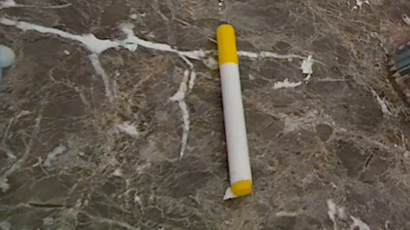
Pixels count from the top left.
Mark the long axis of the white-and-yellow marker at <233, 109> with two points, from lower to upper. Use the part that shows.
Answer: <242, 196> and <223, 24>
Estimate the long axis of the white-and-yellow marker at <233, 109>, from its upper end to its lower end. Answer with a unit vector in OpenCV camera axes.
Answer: [0.09, 0.89, -0.45]
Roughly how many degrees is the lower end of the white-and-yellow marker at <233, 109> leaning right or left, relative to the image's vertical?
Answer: 6 degrees right.
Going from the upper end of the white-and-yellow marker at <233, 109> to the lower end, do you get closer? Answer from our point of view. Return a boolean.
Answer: True
